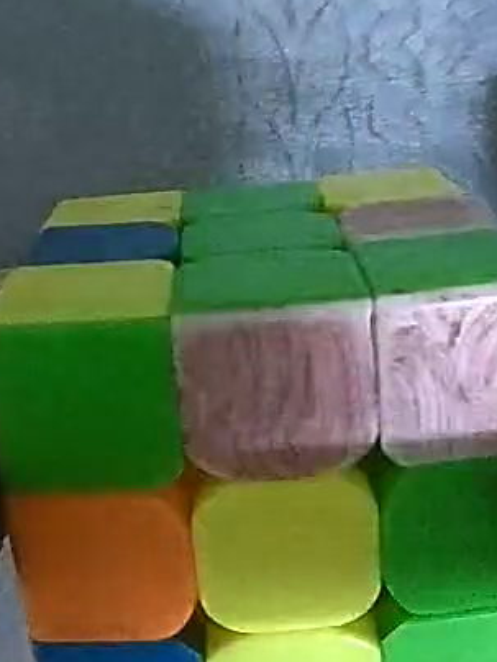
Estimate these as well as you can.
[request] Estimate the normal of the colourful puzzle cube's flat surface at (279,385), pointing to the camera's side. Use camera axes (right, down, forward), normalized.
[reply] [-0.01, 0.31, -0.95]
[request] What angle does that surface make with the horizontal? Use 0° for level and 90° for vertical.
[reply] 15 degrees
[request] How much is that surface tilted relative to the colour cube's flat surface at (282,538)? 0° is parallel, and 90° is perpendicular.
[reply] 0 degrees
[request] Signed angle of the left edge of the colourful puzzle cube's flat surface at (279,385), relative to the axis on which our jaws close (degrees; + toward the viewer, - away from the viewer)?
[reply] 0
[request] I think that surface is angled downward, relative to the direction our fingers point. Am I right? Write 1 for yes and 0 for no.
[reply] 0
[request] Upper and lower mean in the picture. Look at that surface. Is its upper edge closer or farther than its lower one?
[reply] closer
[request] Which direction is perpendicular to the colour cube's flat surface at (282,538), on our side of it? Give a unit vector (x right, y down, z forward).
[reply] [-0.01, 0.30, -0.95]
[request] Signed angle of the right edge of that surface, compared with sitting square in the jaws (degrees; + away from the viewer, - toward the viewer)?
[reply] 0
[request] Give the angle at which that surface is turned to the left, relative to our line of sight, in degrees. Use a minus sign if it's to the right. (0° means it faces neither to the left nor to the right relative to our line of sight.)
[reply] -2
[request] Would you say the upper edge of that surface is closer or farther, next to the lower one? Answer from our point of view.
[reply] closer
